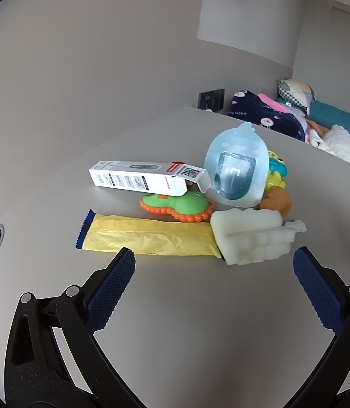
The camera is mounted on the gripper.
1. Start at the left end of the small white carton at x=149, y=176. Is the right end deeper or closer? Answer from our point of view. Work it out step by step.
Ends: right x=210, y=179; left x=88, y=175
Axis, left to right (right, down, forward): [0.87, 0.09, -0.48]
Result: Closer.
